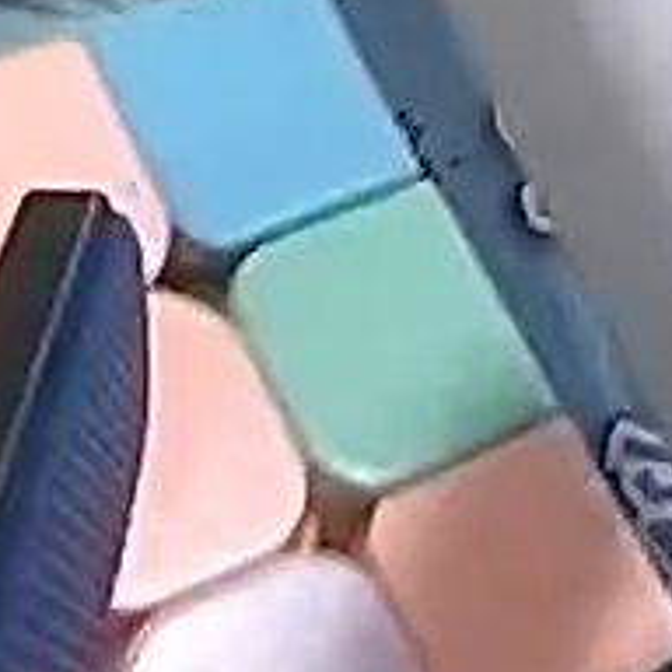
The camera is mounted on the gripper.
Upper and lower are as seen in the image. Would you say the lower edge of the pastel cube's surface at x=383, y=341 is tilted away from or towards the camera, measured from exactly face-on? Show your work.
Normal (right, down, forward): [0.25, -0.34, -0.90]
Result: Towards the camera.
